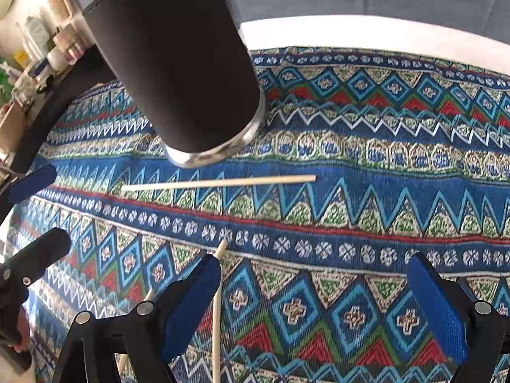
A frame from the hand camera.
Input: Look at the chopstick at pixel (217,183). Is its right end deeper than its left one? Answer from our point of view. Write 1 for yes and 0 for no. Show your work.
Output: Ends: right (315,178); left (121,188)
Axis, left to right (right, down, forward): (0.95, -0.04, -0.30)
Result: 0
